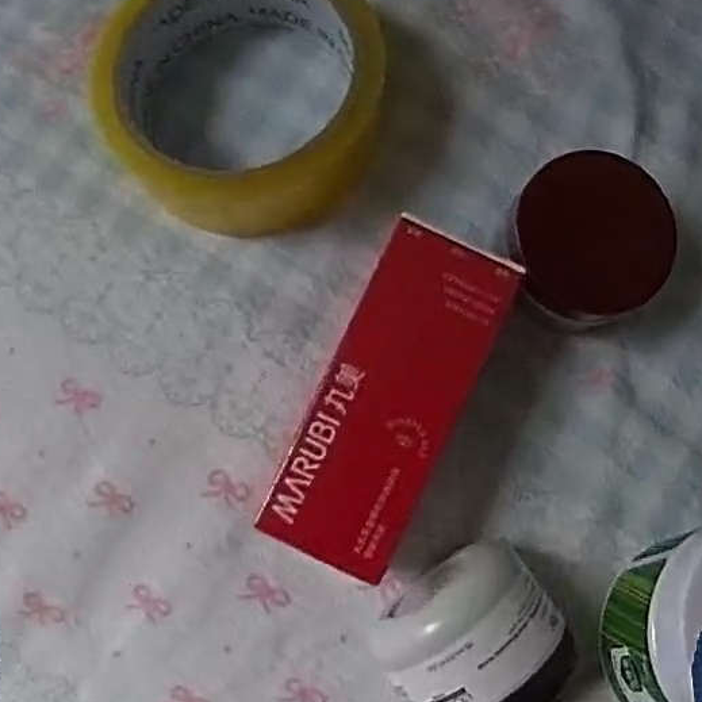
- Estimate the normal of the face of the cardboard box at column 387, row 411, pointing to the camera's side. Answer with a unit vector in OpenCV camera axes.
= [-0.03, -0.13, -0.99]
